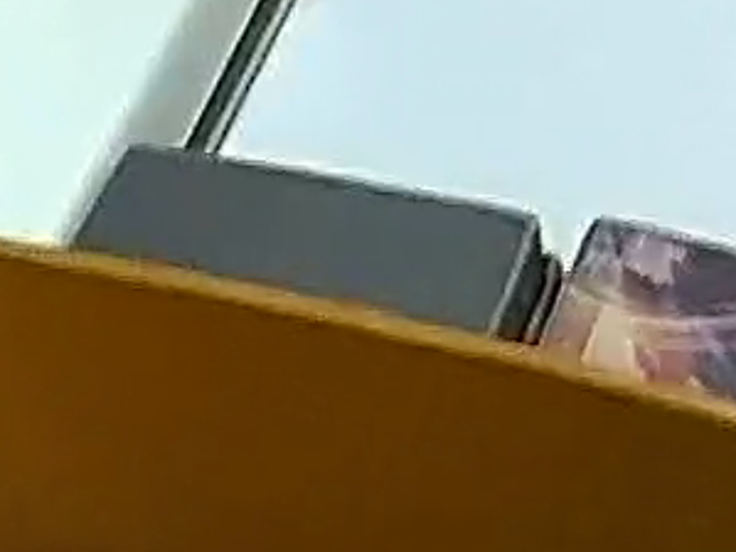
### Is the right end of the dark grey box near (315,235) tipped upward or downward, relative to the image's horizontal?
Down.

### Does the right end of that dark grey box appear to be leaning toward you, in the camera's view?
Yes.

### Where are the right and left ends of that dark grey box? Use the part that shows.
(549,288) and (79,190)

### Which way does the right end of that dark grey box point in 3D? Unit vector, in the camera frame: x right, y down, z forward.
x=0.91, y=0.19, z=-0.38

